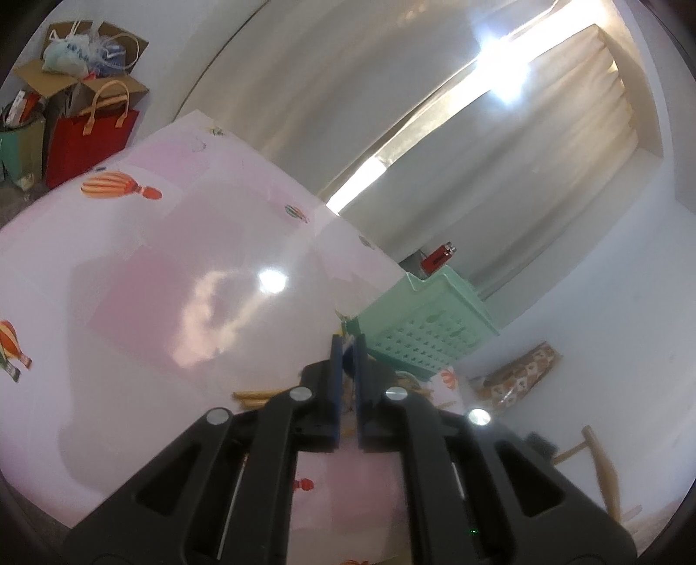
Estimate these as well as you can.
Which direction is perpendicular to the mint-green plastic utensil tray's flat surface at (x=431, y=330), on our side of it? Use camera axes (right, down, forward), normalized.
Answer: x=0.13, y=0.69, z=-0.71
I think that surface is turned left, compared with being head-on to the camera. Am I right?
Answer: No.
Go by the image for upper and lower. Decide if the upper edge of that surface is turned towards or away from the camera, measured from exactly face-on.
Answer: Towards.
